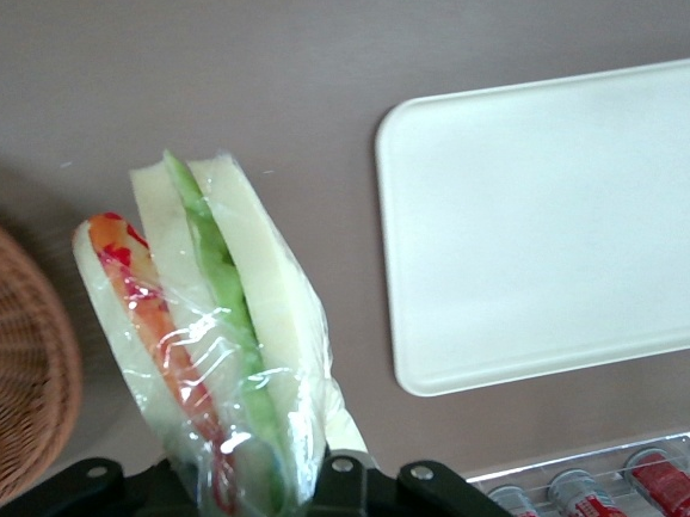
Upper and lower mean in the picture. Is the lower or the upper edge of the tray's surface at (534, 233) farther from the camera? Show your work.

Normal (right, down, forward): [0.18, 0.29, -0.94]
Result: lower

